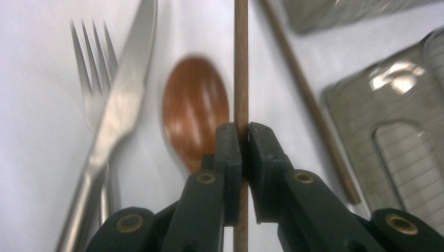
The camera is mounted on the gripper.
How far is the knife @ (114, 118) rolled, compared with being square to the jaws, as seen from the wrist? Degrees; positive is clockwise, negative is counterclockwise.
19
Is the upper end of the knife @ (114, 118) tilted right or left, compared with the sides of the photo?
Right
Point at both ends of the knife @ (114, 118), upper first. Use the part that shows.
(158, 1) and (66, 251)
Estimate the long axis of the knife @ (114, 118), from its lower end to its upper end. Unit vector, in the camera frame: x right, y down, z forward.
x=0.30, y=-0.95, z=0.11
